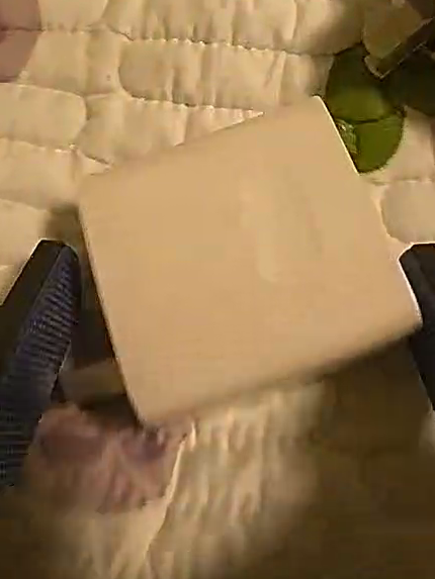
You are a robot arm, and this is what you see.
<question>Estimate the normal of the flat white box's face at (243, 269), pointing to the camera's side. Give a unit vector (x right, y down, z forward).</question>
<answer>(-0.05, -0.22, -0.97)</answer>
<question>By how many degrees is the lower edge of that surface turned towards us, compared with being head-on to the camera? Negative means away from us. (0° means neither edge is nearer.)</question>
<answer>14</answer>
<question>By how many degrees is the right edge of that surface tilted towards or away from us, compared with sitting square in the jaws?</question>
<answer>towards us by 2°</answer>
